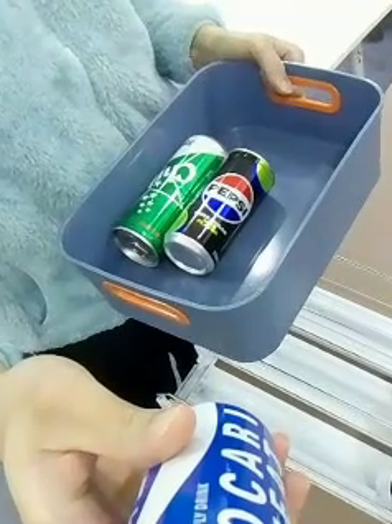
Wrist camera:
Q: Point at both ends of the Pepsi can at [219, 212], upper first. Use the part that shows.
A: [262, 158] and [178, 266]
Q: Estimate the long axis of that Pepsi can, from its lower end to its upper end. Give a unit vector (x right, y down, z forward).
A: [0.56, -0.75, 0.36]
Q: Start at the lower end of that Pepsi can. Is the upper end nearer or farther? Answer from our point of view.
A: Farther
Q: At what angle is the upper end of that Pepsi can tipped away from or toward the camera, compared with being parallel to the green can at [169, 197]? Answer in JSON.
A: {"direction": "none", "degrees": 0}
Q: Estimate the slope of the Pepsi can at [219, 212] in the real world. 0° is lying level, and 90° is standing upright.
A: 2 degrees
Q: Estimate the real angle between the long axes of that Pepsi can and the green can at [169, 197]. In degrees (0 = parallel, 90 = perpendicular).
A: 2 degrees
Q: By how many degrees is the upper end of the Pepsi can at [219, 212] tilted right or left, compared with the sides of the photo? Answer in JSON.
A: {"direction": "right", "degrees": 38}
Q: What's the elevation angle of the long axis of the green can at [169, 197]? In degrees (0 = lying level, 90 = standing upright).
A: 3 degrees
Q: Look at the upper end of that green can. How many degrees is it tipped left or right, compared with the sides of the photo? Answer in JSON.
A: {"direction": "right", "degrees": 37}
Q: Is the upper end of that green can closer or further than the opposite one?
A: Further
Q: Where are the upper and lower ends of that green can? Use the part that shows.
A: [213, 138] and [126, 256]
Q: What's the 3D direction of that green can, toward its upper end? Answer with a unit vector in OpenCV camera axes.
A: [0.52, -0.77, 0.36]
